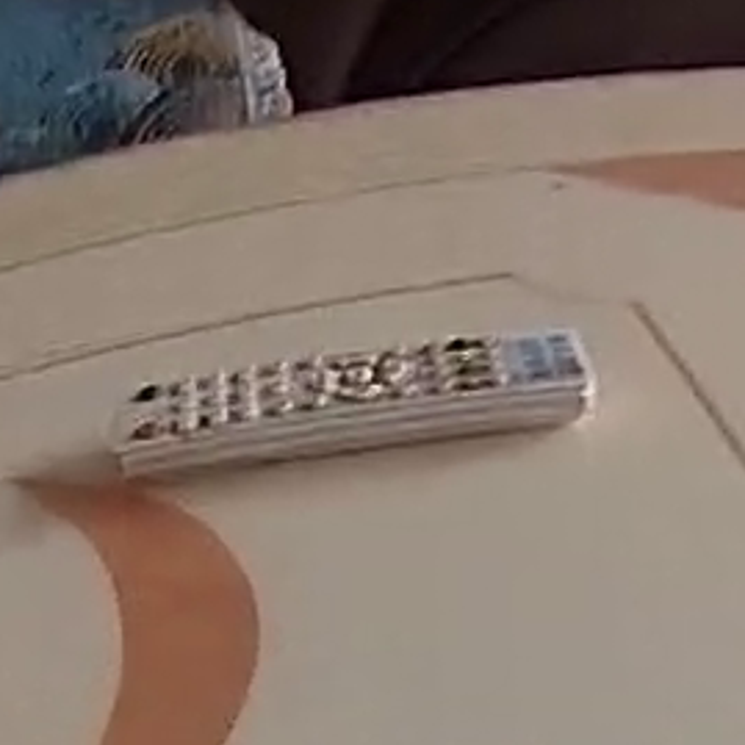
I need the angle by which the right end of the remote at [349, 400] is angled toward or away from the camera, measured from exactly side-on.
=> 2 deg away
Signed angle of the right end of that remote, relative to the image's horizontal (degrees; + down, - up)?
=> -8
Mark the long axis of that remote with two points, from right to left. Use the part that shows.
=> [591, 373] and [110, 440]
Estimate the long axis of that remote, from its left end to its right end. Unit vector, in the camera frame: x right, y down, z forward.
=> (0.99, -0.12, 0.05)
